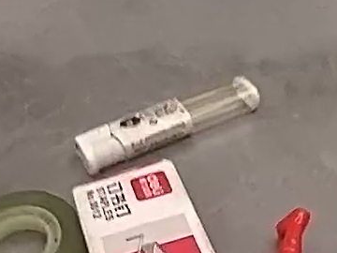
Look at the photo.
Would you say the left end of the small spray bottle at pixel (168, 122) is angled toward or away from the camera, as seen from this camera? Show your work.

Ends: left (78, 156); right (258, 91)
Axis, right to left (right, down, forward): (-0.87, 0.31, -0.39)
Result: toward the camera

